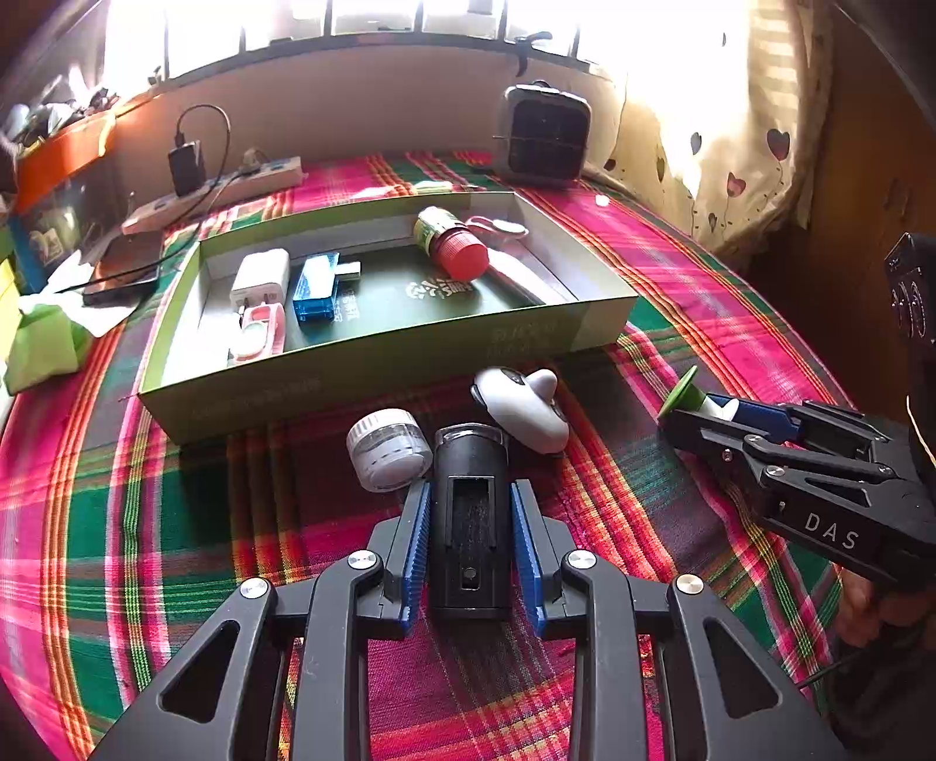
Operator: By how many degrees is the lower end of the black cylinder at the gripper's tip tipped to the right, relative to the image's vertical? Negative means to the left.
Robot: 2
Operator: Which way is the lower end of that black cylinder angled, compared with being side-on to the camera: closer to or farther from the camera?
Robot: Closer
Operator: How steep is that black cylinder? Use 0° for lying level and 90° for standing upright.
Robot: 4°
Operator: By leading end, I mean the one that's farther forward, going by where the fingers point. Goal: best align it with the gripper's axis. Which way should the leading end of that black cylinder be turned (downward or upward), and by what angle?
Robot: Turn it down by 39°
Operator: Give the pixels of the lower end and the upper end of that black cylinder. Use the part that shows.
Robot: column 474, row 619 and column 467, row 423
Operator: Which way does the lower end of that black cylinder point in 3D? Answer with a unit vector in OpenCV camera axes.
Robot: x=0.03, y=0.79, z=-0.62
